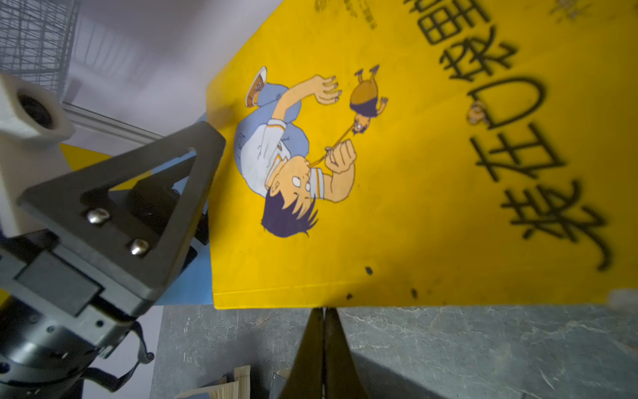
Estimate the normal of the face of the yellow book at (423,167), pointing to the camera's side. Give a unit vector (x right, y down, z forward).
[-0.61, -0.11, -0.79]
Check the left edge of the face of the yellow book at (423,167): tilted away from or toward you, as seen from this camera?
away from me
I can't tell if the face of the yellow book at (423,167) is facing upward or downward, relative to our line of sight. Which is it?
upward
